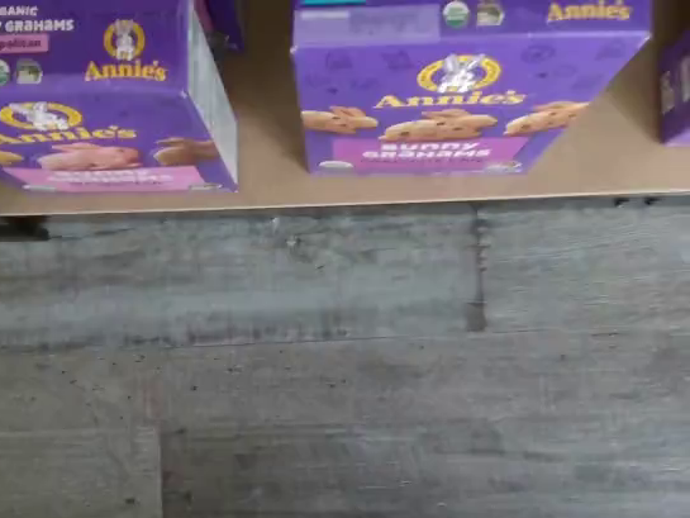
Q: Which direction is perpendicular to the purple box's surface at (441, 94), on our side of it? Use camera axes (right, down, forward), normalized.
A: [0.01, 0.99, -0.17]
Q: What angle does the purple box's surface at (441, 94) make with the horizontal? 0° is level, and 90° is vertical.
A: 90°
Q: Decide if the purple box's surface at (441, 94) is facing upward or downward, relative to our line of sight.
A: Downward
